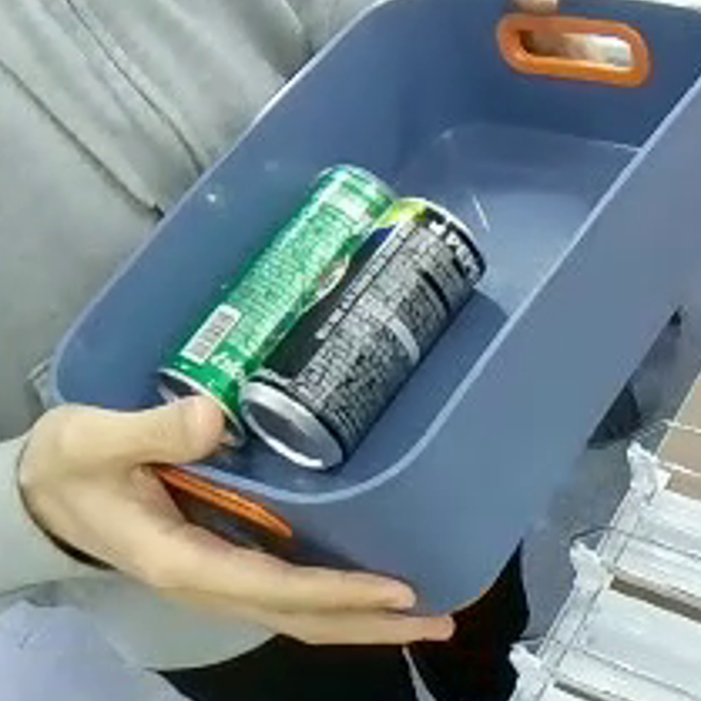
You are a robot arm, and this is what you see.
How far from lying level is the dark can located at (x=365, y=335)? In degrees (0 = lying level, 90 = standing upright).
3°
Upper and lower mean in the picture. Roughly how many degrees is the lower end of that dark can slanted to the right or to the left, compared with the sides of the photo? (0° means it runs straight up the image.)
left by 37°
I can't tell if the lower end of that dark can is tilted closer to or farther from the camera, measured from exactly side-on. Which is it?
closer
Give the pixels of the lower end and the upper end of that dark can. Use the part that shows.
(x=278, y=453) and (x=454, y=217)
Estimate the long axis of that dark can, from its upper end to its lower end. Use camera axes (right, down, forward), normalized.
[-0.55, 0.76, -0.35]
